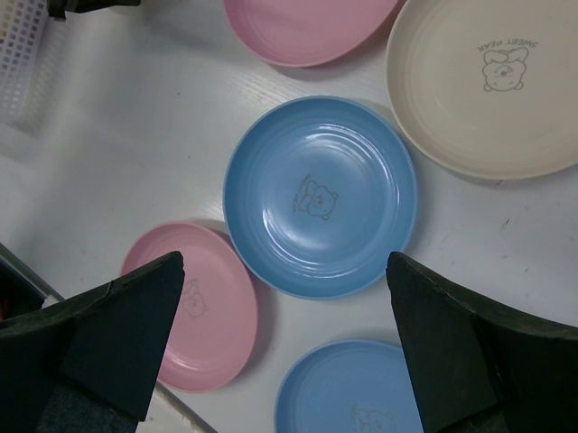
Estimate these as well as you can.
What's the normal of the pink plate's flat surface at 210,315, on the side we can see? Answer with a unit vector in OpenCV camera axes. x=-0.42, y=0.02, z=-0.91
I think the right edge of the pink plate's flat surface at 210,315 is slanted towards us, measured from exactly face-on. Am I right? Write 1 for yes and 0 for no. 1
